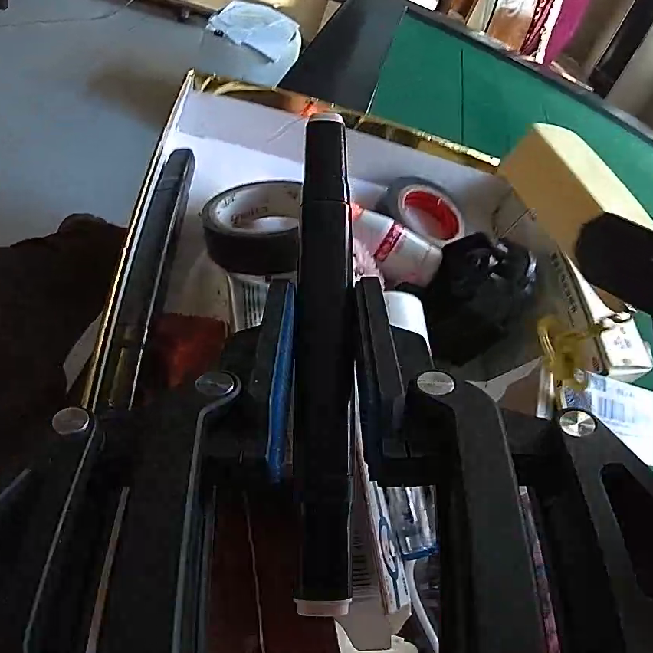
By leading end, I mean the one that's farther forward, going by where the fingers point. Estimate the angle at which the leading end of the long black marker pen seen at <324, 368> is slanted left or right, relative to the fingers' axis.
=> right by 1 degree
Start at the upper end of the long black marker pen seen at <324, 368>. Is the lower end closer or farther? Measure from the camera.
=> closer
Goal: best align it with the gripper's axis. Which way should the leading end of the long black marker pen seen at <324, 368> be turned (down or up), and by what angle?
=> turn it down by 36 degrees
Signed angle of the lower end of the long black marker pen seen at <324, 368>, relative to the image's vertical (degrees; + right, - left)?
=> 0
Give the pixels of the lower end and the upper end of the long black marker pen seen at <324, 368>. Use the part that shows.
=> <322, 613> and <325, 116>
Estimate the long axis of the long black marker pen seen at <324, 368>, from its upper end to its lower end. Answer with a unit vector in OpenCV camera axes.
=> [0.00, 0.94, -0.35]
